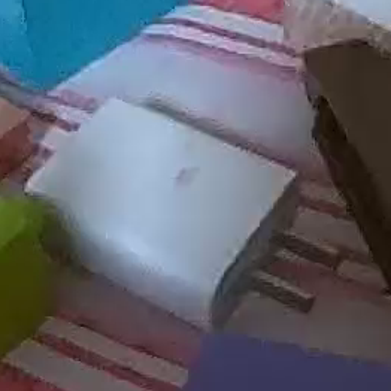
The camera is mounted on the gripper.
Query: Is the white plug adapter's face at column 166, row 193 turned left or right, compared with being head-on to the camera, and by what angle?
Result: Left by 4°
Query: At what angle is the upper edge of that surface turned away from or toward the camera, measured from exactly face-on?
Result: Away from the camera by 36°
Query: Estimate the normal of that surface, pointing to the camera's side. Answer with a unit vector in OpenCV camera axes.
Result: (-0.04, -0.59, -0.81)
